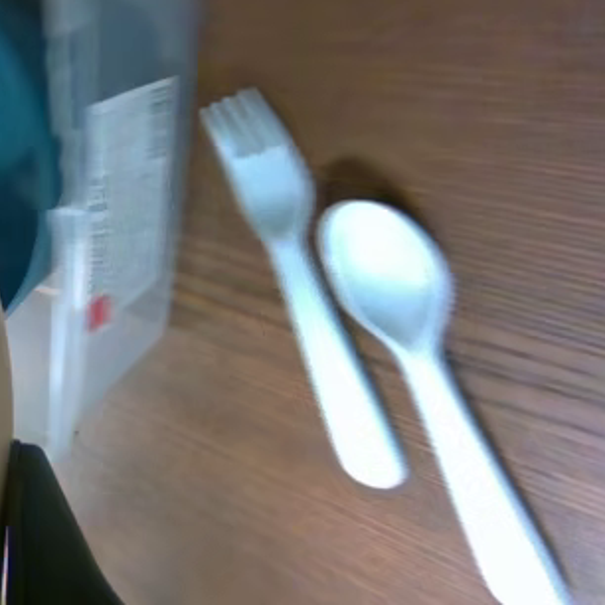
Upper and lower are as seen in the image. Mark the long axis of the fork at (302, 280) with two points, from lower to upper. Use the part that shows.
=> (375, 489) and (235, 93)
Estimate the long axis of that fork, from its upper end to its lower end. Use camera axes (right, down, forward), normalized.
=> x=0.28, y=0.91, z=0.31
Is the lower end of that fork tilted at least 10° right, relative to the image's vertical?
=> yes
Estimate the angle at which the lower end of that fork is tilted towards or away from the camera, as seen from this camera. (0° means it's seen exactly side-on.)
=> 18° away
